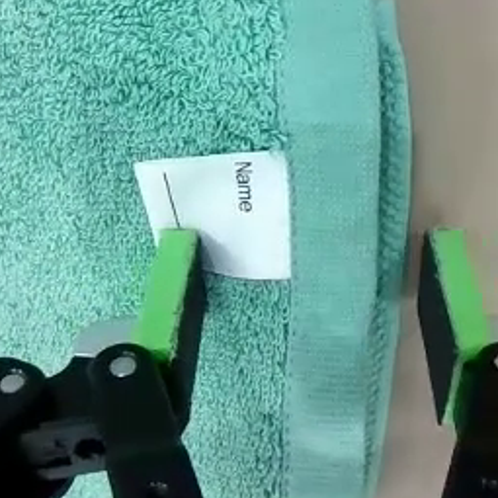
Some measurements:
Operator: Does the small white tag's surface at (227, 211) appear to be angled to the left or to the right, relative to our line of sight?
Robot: to the left
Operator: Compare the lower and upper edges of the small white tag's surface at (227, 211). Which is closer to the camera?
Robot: the upper edge
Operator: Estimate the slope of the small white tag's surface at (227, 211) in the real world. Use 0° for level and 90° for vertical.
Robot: 2°
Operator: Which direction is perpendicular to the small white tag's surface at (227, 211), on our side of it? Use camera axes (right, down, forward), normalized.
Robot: [-0.15, 0.48, -0.86]
